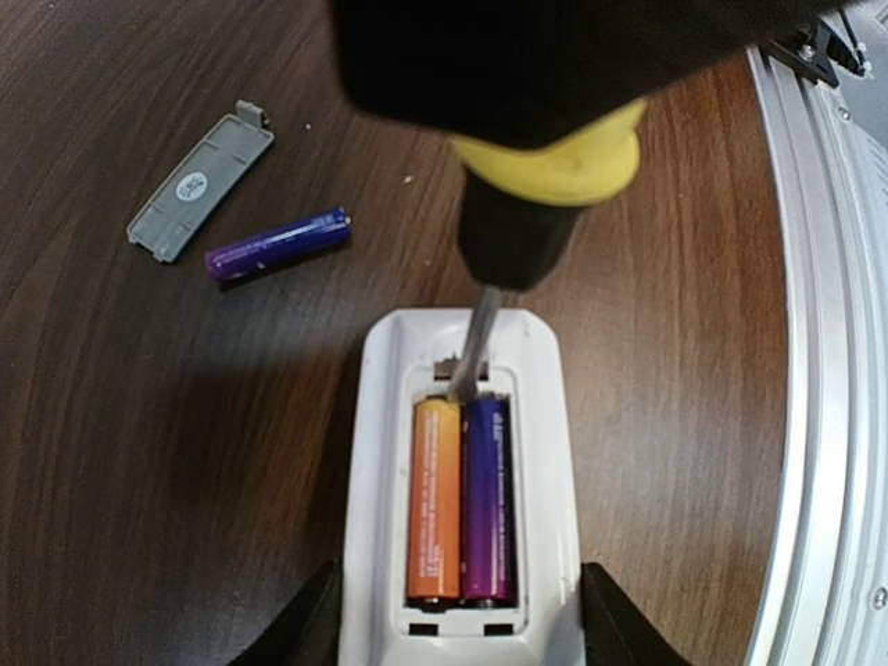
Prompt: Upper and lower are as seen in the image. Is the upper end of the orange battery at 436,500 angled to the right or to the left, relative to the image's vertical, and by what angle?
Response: 2 degrees to the right

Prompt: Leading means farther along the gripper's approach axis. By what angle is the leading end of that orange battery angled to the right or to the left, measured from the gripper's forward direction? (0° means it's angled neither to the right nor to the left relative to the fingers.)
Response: 0 degrees

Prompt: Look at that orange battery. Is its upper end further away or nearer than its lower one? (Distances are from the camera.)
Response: further away

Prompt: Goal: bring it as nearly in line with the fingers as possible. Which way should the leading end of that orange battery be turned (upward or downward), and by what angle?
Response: turn it 31 degrees downward

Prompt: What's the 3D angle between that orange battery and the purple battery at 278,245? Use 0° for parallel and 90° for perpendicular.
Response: 66 degrees

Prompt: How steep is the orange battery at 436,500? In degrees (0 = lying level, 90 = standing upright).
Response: 19 degrees

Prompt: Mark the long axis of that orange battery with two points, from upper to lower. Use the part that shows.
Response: 439,398 and 433,602

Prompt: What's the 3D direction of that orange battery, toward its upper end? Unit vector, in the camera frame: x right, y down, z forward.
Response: x=0.03, y=-0.81, z=0.59

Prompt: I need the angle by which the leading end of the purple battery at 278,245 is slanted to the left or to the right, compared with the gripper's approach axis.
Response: 69 degrees to the right

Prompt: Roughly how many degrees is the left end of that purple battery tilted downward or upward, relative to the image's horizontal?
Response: 19 degrees downward

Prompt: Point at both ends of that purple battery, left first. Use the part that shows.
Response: 208,271 and 350,222

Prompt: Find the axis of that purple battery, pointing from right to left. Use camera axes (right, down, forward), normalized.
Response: x=-0.92, y=0.32, z=-0.22

